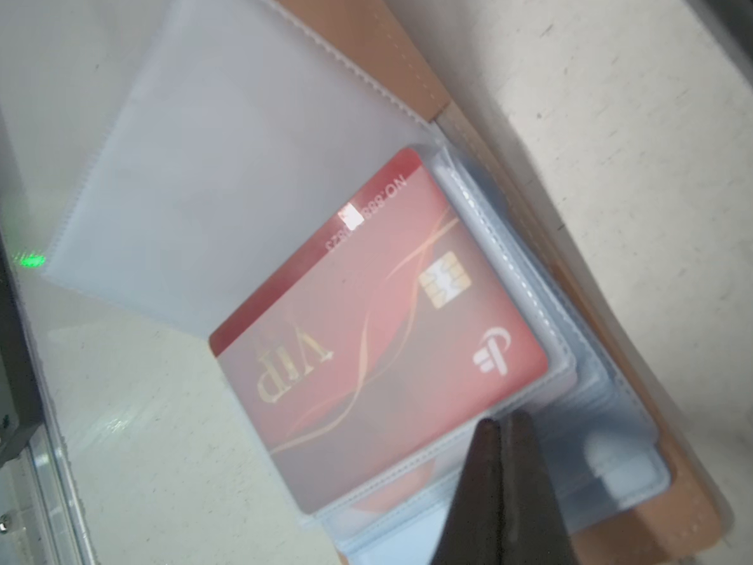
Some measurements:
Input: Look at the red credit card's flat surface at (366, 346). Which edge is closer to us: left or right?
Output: Right
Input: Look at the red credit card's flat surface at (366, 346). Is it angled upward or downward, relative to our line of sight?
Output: Down
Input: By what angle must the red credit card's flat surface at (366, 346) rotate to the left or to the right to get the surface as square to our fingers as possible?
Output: Turn it 23° right
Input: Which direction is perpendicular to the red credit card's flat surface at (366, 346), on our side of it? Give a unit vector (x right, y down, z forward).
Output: [-0.56, 0.22, -0.80]
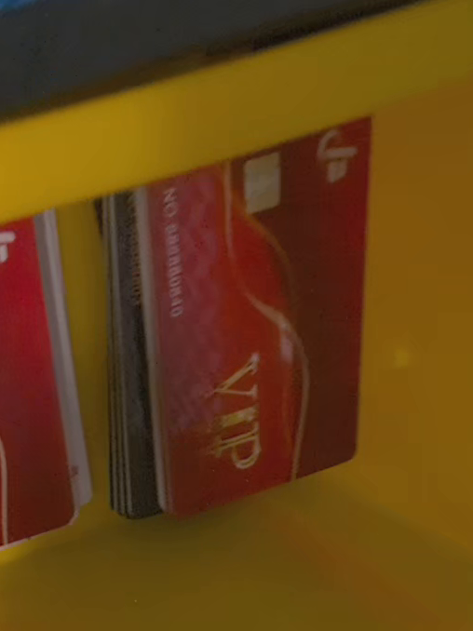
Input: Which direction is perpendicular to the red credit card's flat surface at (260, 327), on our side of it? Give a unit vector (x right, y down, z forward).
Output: [0.60, 0.18, -0.78]
